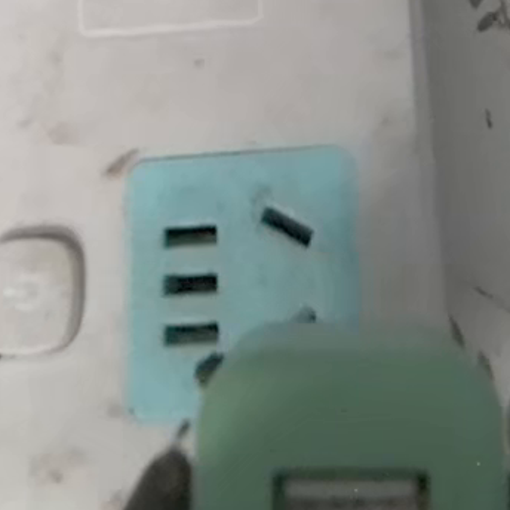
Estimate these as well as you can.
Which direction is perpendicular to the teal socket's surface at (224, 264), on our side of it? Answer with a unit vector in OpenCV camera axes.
[-0.17, -0.05, -0.98]

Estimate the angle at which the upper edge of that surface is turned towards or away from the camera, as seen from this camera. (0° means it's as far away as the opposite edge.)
3° away.

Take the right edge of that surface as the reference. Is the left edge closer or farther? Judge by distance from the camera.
Farther.

